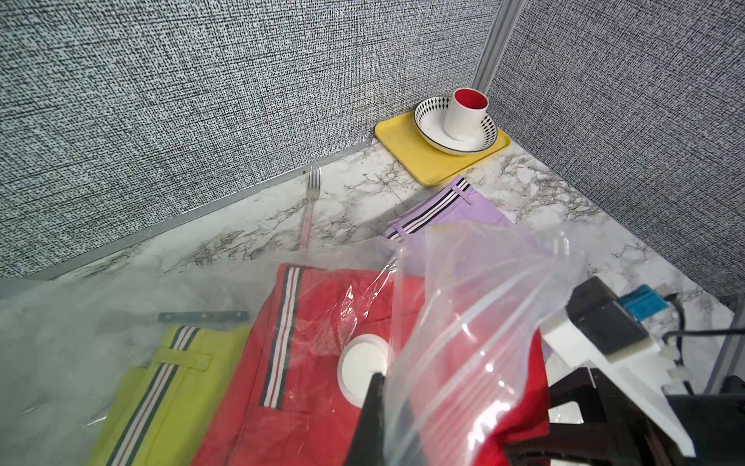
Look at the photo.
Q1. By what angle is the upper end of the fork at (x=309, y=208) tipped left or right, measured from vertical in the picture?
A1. Right by 11°.

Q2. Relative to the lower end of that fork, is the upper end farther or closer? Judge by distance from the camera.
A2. Farther.

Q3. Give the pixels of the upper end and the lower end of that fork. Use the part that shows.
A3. (x=317, y=166) and (x=302, y=250)

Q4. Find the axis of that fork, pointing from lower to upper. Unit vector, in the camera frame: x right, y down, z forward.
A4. (0.02, -0.83, 0.56)

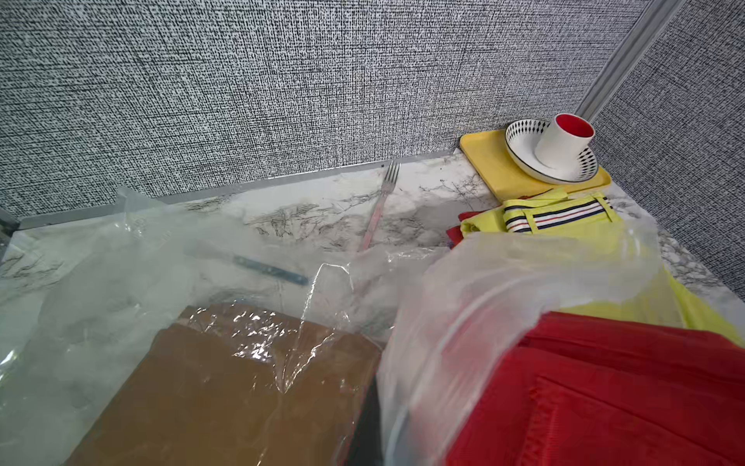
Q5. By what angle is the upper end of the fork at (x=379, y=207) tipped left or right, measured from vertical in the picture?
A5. Right by 21°.

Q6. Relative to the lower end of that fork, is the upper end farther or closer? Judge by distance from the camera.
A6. Farther.

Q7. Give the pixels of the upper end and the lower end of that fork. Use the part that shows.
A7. (x=397, y=161) and (x=361, y=252)

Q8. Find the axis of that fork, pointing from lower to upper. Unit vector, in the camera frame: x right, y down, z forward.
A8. (0.31, -0.75, 0.58)

